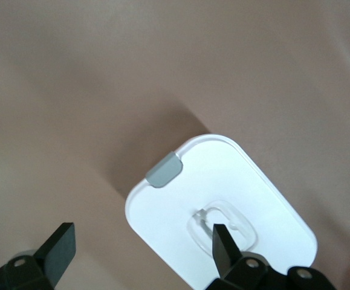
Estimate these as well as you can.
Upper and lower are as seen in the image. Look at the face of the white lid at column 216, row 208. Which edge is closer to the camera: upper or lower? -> The upper edge
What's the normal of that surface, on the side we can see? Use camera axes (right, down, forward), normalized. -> [0.05, 0.24, -0.97]
